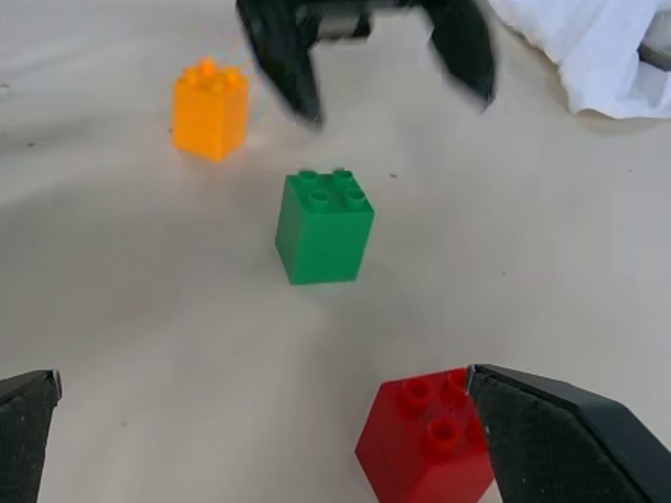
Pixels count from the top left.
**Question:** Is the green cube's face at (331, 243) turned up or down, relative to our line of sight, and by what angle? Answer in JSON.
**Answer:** {"direction": "down", "degrees": 37}

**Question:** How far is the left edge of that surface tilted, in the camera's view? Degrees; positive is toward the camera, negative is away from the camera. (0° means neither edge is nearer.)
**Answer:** 20

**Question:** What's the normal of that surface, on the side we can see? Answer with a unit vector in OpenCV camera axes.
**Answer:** x=0.28, y=0.59, z=-0.76

